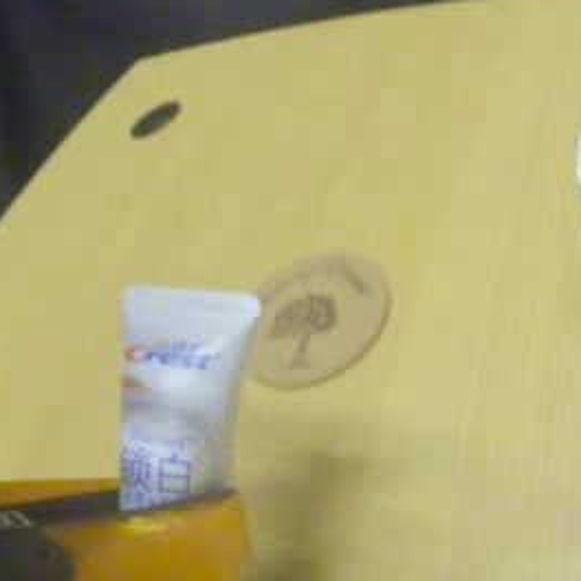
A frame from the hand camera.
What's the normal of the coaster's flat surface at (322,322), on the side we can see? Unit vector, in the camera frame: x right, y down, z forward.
(-0.40, -0.62, -0.67)
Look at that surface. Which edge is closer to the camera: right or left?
The right edge.
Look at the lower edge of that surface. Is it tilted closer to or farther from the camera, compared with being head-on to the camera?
Closer to the camera.
